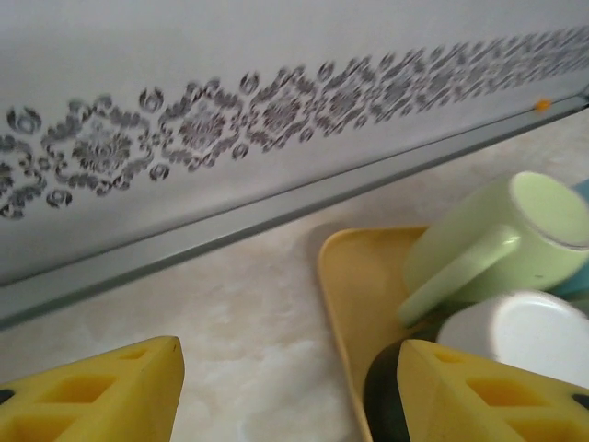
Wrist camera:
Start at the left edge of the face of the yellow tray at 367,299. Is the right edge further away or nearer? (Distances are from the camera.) Further away
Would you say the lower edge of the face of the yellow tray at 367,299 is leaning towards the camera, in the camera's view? Yes
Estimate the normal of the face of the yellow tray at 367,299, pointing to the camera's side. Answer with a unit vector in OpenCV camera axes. [0.24, -0.55, -0.80]
